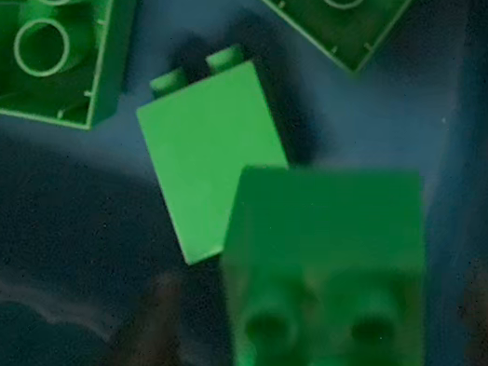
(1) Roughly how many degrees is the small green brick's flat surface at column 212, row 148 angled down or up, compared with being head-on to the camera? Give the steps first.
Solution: Normal (right, down, forward): x=-0.13, y=0.25, z=-0.96
Result: down by 12 degrees
